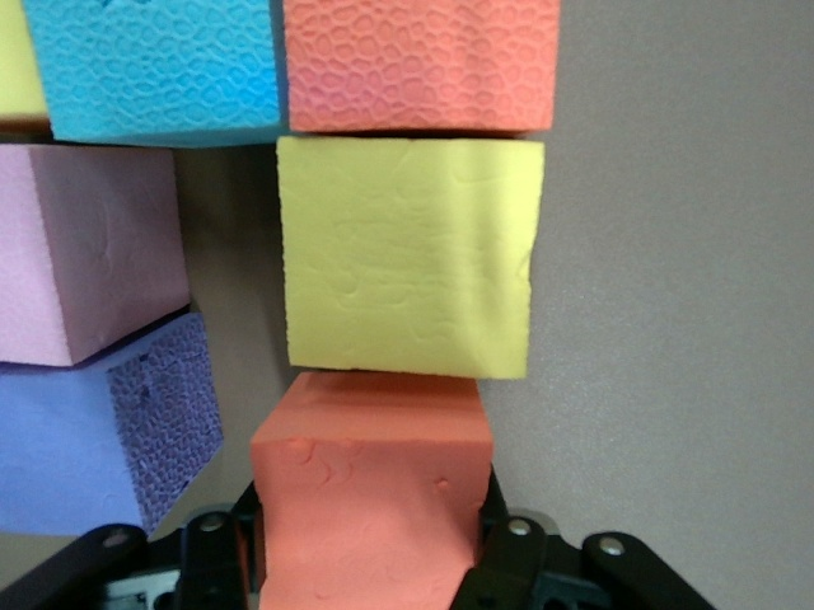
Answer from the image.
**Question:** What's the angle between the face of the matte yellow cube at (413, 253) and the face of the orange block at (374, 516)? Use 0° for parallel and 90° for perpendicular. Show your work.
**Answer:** Normal (right, down, forward): x=-0.10, y=0.30, z=-0.95
Other normal: x=0.00, y=0.16, z=-0.99
Result: 10 degrees

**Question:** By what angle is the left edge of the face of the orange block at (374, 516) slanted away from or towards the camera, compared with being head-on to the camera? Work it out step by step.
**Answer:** Normal (right, down, forward): x=0.00, y=0.16, z=-0.99
Result: 4 degrees away

